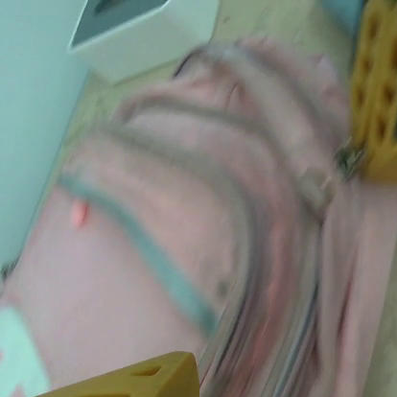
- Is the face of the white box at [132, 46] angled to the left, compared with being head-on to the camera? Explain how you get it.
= Normal (right, down, forward): (-0.18, 0.91, -0.38)
Result: Yes.
